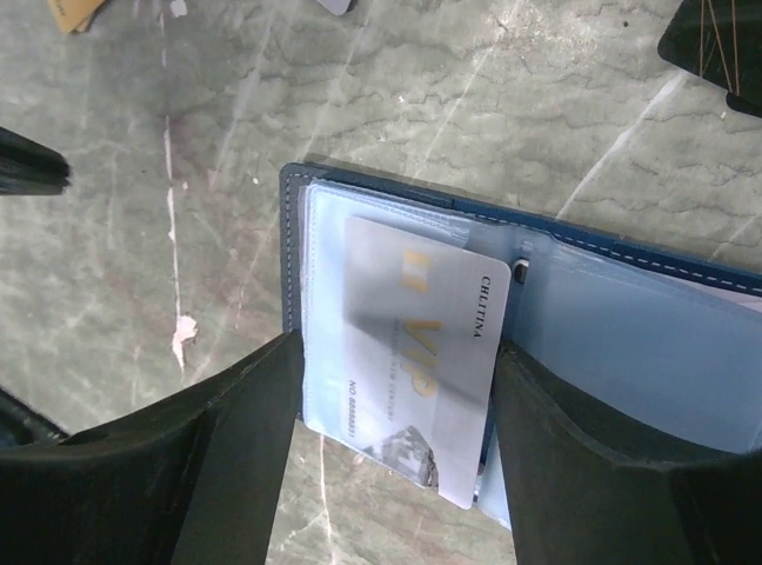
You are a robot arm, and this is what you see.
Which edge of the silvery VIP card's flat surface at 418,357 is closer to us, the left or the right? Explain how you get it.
Normal (right, down, forward): x=-0.55, y=0.30, z=-0.78
Result: Right
